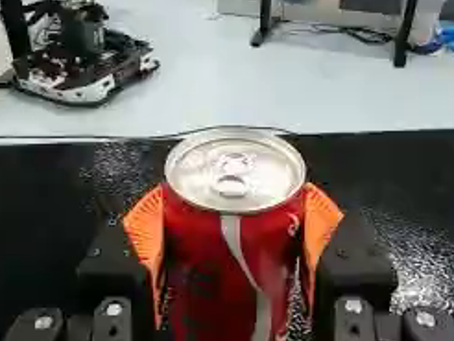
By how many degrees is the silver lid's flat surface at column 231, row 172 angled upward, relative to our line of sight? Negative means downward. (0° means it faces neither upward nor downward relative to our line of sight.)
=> 53
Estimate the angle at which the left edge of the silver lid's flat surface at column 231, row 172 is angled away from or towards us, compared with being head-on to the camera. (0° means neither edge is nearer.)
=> 3° towards.
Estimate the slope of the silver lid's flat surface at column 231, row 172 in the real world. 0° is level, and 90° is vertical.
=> 1°.
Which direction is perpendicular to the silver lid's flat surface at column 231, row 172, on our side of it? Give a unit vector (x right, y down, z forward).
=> (0.03, -0.80, -0.59)
